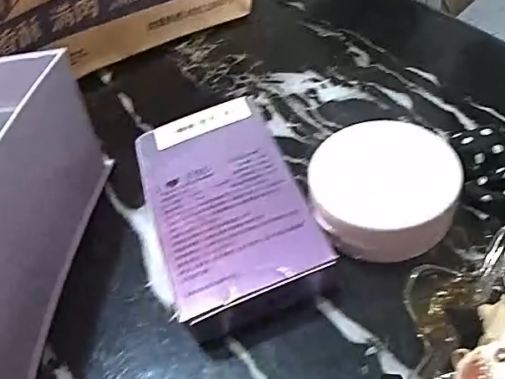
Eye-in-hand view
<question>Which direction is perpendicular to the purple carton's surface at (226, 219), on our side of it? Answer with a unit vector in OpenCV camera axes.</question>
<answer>[-0.16, -0.68, -0.71]</answer>
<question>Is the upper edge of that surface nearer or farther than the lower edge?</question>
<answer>farther</answer>
